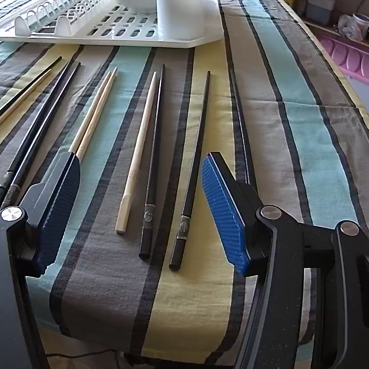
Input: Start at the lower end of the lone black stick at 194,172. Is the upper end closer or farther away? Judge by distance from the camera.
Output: farther away
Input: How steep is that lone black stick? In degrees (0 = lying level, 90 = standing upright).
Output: 2°
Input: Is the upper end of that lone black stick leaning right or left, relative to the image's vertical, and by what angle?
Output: 10° right
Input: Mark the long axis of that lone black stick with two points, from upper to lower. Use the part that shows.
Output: 209,71 and 173,271
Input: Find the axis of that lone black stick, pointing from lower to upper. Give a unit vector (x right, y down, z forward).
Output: x=0.15, y=-0.77, z=0.63
